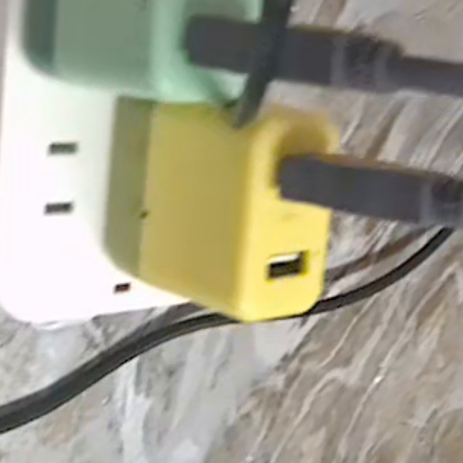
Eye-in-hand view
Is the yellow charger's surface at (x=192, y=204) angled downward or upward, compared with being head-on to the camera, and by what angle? down by 5 deg
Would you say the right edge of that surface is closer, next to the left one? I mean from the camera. yes
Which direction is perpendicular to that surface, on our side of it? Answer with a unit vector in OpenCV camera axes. x=-0.69, y=0.08, z=-0.72
